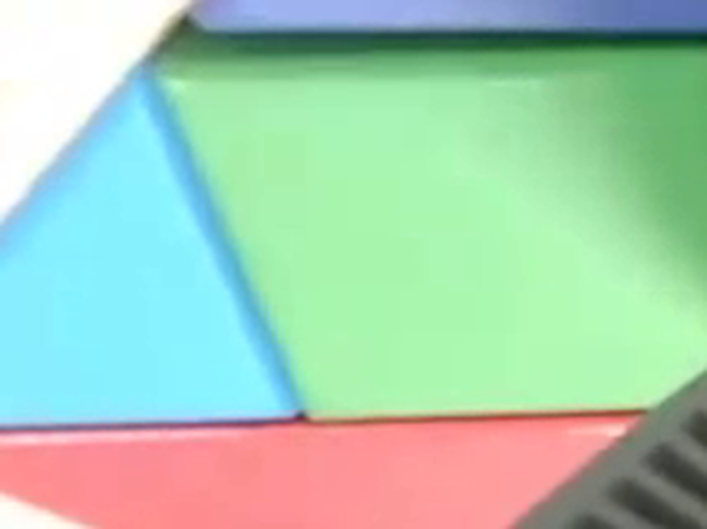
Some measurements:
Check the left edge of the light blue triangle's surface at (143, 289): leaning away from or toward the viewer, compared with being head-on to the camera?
Away from the viewer
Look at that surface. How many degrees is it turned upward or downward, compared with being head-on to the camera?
51 degrees downward
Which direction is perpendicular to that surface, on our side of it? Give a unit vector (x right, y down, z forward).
x=-0.24, y=0.73, z=-0.64
